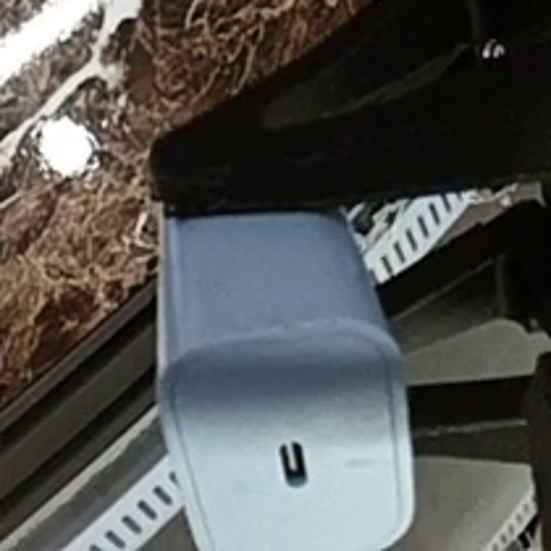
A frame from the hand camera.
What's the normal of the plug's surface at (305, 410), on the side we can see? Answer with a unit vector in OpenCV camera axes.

(0.11, 0.56, -0.82)

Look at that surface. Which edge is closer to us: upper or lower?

Upper

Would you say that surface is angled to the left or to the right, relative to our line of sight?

Right

